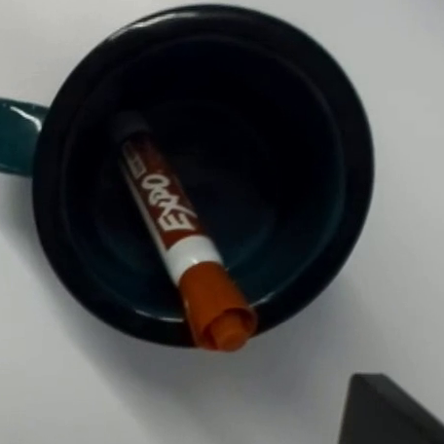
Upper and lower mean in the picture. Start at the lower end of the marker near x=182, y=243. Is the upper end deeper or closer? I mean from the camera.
Deeper
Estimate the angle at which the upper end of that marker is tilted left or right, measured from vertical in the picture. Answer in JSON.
{"direction": "left", "degrees": 26}
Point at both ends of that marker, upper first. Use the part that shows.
x=130, y=137 and x=235, y=350
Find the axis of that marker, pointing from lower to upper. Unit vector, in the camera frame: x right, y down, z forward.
[-0.35, -0.63, 0.69]
